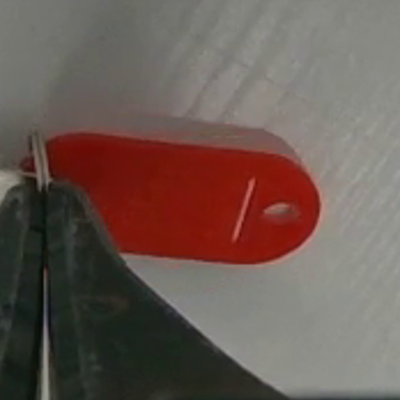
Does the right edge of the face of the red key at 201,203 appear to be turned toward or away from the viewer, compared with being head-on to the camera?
away from the viewer
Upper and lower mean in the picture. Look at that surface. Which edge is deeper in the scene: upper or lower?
the lower edge
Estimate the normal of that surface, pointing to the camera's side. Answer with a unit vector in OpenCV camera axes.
(0.16, 0.37, -0.91)
